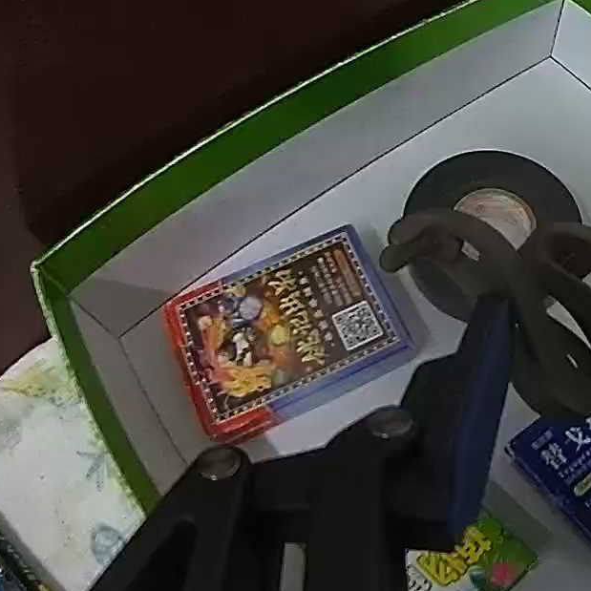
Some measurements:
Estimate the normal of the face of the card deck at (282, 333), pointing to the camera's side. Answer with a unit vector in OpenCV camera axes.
x=-0.20, y=-0.38, z=-0.90
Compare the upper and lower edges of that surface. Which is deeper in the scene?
The upper edge
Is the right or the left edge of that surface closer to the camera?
The right edge
